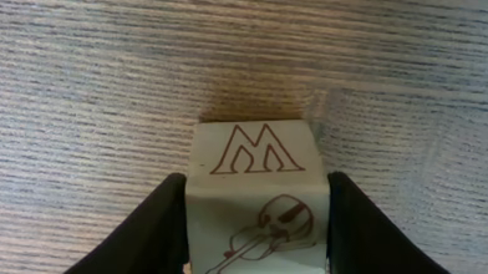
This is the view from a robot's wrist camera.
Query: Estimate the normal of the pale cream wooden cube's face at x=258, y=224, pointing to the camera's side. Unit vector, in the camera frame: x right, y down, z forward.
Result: (0.00, 0.45, -0.90)
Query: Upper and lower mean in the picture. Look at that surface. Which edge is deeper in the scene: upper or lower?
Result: lower
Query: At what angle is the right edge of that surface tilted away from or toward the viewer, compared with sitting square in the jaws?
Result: 2° away
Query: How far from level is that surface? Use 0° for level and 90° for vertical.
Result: 4°
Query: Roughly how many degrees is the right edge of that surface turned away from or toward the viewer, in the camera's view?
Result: 2° away
